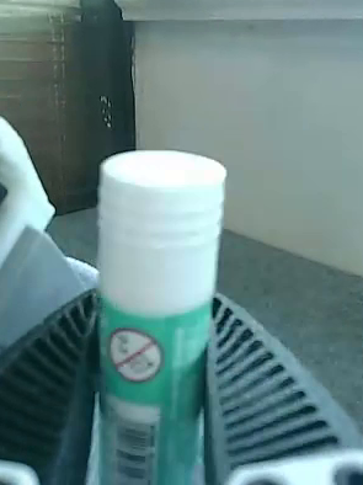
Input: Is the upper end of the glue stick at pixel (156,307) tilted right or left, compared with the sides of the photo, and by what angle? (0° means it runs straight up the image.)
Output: 3 degrees right.
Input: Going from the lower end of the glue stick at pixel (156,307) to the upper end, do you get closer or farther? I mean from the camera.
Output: Closer.
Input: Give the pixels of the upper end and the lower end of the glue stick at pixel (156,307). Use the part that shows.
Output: (163,151) and (147,484)
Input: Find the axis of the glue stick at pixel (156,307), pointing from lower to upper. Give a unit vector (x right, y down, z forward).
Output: [0.06, -0.93, -0.35]
